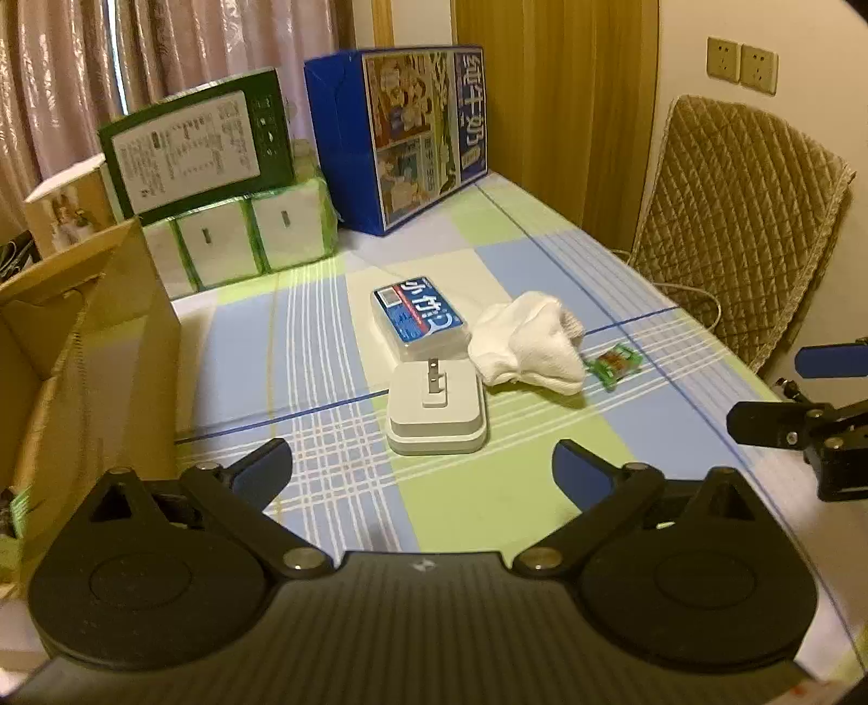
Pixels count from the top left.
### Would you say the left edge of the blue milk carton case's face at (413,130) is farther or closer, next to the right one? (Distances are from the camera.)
closer

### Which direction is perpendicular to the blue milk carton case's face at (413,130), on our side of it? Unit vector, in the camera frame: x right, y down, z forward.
(0.83, 0.34, -0.45)

